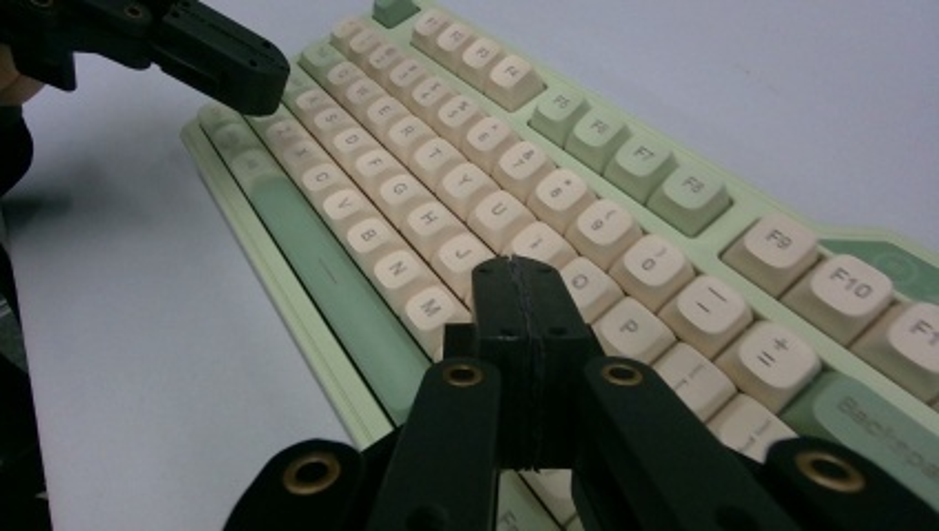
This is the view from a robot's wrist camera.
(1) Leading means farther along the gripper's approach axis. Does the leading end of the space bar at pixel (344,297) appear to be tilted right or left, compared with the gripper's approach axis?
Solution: left
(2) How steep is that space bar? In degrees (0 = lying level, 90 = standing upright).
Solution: 0°
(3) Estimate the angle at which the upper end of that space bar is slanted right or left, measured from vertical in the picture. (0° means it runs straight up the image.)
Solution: left by 36°
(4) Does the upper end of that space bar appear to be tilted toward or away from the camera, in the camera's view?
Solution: away
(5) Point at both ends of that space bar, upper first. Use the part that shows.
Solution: (261,182) and (423,406)
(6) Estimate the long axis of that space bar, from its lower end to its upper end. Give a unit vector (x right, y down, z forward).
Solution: x=-0.60, y=-0.61, z=0.52
